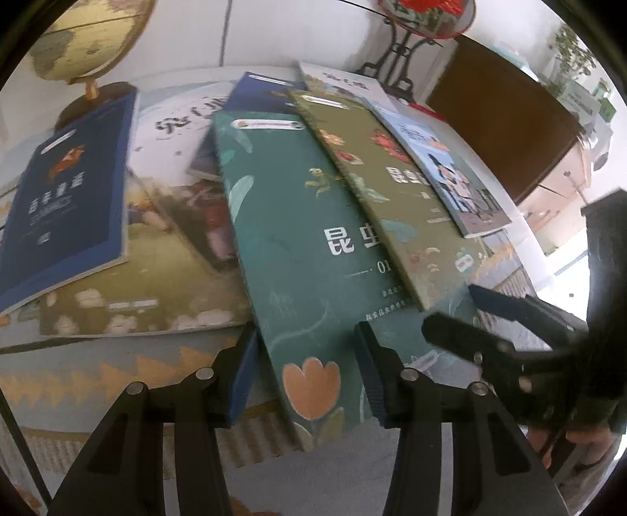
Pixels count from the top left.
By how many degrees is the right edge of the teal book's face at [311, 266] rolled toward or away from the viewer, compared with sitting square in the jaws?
17 degrees away from the viewer
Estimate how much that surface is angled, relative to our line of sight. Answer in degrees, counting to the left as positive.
-20
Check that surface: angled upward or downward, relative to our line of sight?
upward
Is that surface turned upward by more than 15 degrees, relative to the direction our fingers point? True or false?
true
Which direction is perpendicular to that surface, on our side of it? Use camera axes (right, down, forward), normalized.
x=0.33, y=-0.39, z=-0.86
